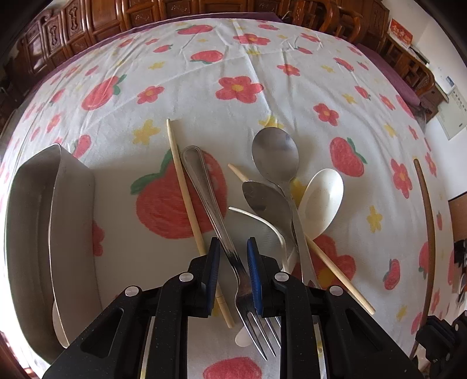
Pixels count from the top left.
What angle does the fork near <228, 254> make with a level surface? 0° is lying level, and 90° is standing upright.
0 degrees.

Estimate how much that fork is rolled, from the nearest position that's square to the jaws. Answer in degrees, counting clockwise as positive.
-23

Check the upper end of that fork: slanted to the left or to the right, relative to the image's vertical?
Left.

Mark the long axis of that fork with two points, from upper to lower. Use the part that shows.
<193, 144> and <268, 359>

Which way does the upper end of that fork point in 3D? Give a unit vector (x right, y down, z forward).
[-0.33, -0.89, 0.32]

